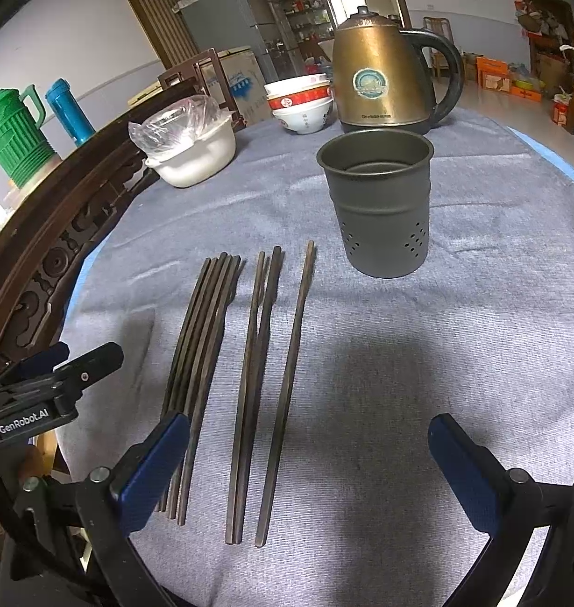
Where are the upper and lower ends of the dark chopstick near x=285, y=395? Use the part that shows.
x=313, y=241 and x=259, y=547

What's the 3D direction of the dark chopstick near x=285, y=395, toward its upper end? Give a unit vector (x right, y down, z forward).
[0.17, -0.82, 0.55]

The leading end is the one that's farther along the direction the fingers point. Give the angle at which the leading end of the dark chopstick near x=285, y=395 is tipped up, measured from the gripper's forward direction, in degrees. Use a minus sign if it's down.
46

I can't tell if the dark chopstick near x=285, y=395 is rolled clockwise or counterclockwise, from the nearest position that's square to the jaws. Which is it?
clockwise

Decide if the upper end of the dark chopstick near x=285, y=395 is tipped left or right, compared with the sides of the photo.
right

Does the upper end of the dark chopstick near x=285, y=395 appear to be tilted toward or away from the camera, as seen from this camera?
away from the camera

